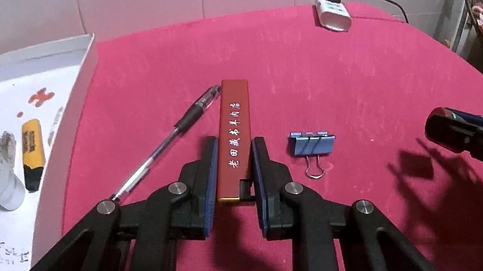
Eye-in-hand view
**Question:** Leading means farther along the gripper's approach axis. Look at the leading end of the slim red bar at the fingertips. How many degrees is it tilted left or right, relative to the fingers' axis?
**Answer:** 3° right

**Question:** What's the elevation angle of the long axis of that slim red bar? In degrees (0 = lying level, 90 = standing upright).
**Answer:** 5°

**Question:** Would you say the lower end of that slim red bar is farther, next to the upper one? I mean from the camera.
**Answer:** no

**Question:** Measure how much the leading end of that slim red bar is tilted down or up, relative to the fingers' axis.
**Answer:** 29° up

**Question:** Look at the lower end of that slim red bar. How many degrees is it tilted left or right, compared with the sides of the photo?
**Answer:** 2° left

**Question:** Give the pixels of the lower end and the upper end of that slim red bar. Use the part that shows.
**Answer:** column 232, row 203 and column 236, row 79

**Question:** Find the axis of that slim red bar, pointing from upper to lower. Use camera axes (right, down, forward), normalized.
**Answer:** [-0.01, 0.83, -0.56]

